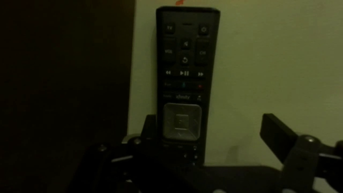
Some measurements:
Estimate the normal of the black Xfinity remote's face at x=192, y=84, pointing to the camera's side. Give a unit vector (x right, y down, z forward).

x=-0.08, y=0.25, z=-0.96

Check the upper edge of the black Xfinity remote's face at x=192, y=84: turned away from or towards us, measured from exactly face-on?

towards us

